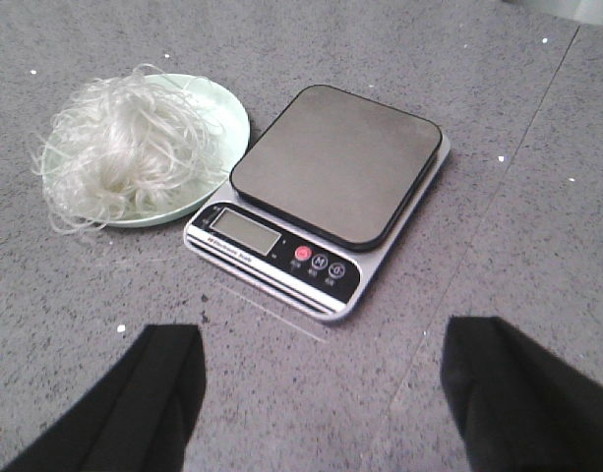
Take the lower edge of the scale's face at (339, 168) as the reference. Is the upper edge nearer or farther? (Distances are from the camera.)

Farther

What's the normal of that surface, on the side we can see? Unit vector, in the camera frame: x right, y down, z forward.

(-0.08, -0.55, -0.83)

